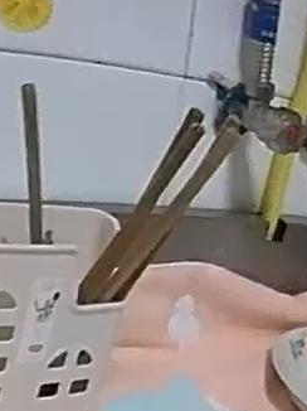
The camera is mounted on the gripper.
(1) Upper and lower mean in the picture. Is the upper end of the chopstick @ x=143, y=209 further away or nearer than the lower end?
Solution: nearer
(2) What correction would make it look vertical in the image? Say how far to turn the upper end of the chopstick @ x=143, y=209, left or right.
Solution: turn it 31 degrees left
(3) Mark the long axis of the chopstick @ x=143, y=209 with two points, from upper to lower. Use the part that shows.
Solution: x=200, y=110 and x=83, y=306
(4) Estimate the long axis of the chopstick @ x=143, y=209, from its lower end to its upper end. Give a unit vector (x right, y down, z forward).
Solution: [0.45, -0.71, -0.54]
